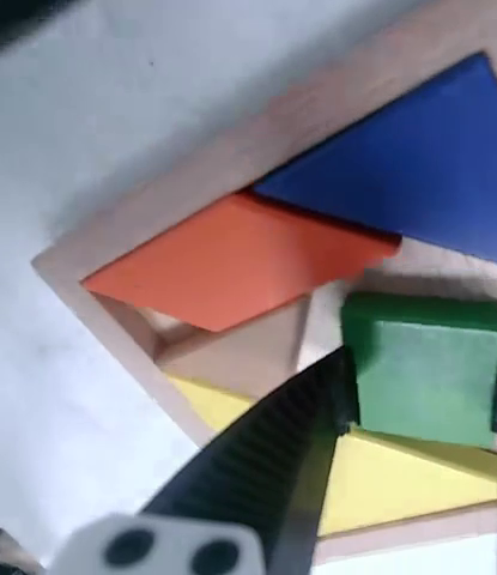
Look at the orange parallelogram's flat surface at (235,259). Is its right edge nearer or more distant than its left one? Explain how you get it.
Normal (right, down, forward): x=-0.37, y=0.61, z=-0.70
Result: nearer
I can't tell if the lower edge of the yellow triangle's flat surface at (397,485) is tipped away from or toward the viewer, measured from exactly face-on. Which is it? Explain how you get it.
Normal (right, down, forward): x=-0.41, y=0.58, z=-0.70
Result: away
